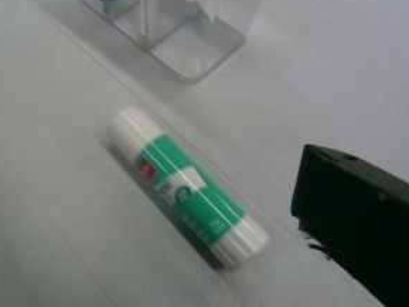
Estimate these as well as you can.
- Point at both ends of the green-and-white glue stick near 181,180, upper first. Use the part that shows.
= 118,114 and 253,256
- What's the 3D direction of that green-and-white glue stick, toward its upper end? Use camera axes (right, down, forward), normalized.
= x=-0.70, y=-0.70, z=0.17
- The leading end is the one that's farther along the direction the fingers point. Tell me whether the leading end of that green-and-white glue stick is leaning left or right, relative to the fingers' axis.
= Left.
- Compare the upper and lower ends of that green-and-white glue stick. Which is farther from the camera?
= The upper end.
